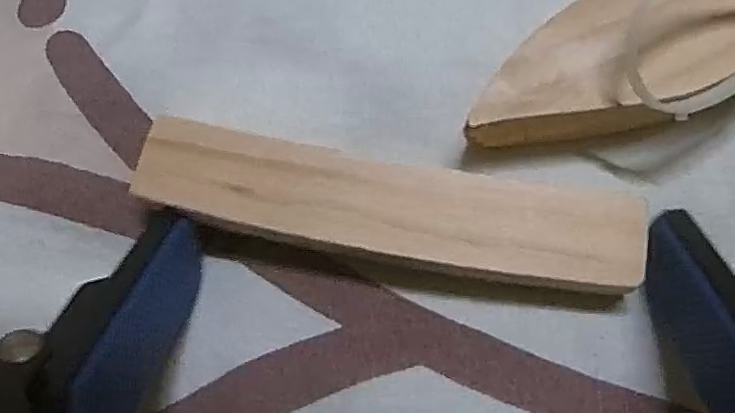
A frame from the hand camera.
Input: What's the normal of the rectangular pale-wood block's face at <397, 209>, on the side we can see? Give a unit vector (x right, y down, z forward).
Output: (-0.05, -0.26, -0.97)
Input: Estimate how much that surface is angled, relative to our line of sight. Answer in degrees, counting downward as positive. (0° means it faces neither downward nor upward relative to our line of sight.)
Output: -15
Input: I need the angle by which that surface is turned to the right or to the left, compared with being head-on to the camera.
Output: 1 degree left
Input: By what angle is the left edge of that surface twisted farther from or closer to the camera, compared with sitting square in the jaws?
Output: 0 degrees
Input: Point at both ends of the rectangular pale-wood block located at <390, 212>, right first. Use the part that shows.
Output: <646, 249> and <137, 156>
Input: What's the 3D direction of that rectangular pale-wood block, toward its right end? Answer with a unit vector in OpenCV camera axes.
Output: (0.98, 0.18, -0.10)
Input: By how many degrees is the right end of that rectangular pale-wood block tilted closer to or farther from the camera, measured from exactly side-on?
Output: 4 degrees closer
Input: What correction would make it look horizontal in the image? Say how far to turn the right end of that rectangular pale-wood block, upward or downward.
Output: turn it 10 degrees up
